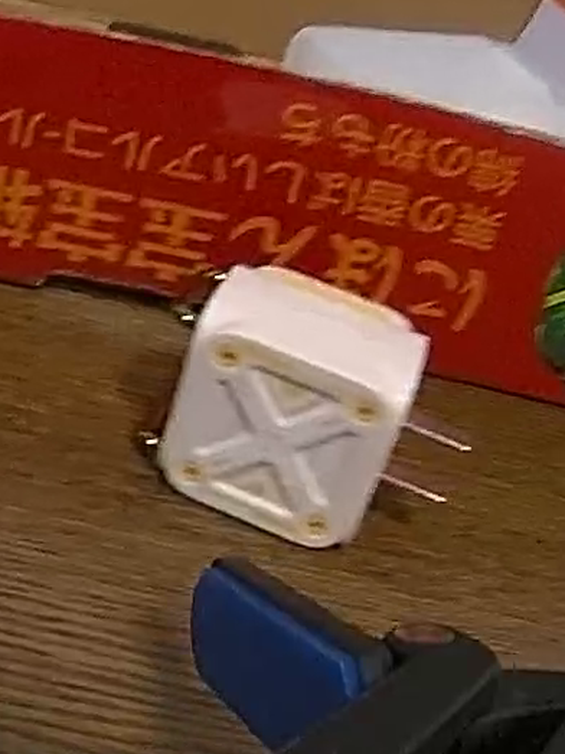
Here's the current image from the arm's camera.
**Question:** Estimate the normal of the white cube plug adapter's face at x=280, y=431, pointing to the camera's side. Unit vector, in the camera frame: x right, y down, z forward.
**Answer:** (-0.22, 0.45, -0.86)

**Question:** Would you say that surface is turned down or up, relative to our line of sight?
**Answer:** Down

